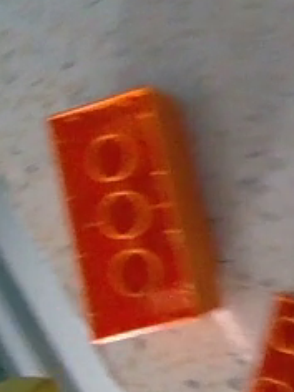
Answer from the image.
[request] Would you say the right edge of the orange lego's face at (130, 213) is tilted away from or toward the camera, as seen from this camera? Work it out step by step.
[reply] Normal (right, down, forward): (-0.43, -0.06, -0.90)
Result: toward
